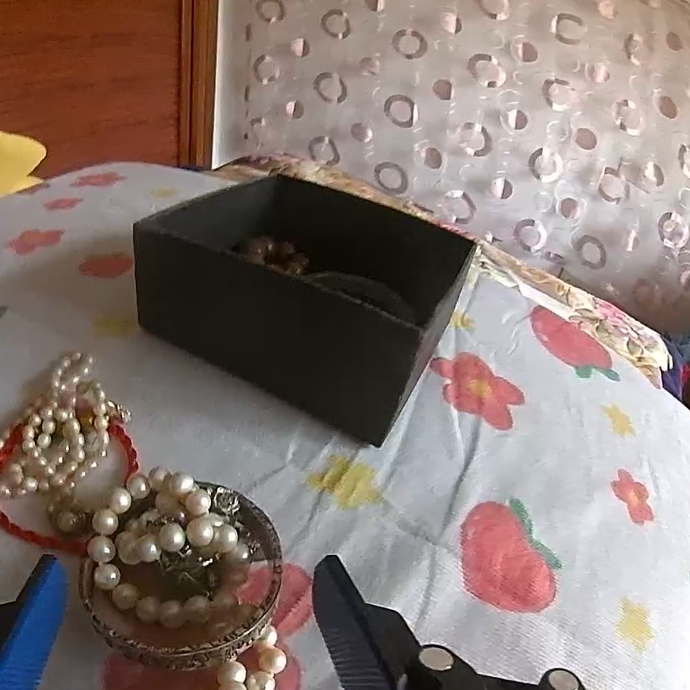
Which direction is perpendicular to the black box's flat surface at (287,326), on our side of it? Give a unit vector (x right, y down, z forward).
x=-0.40, y=0.44, z=-0.81
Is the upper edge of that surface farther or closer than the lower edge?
Closer
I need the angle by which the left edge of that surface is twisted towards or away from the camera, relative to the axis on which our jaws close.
38 deg away from the camera
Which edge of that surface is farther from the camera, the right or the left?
The left edge
